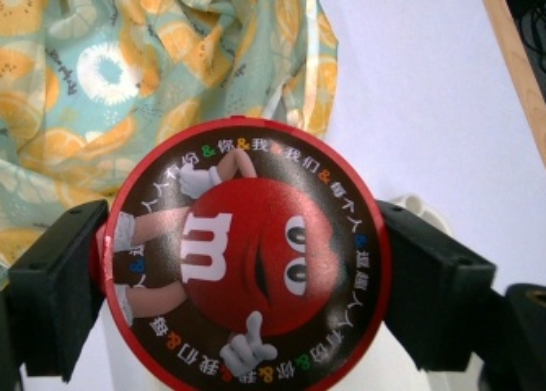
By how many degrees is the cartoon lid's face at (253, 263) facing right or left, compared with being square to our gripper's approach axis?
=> 0°
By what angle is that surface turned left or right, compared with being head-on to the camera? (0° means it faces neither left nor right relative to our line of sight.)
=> right by 9°
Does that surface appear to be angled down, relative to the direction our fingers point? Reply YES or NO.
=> NO
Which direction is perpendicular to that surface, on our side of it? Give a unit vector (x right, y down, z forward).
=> (0.21, -0.08, -0.97)
